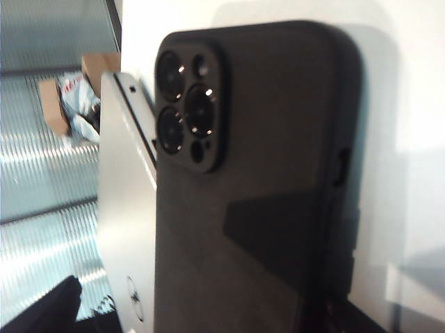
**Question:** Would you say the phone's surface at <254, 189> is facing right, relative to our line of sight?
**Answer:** No.

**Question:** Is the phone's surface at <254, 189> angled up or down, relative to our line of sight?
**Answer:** Down.

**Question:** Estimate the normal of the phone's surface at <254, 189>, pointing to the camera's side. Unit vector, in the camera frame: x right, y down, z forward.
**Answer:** [-0.76, 0.18, -0.62]

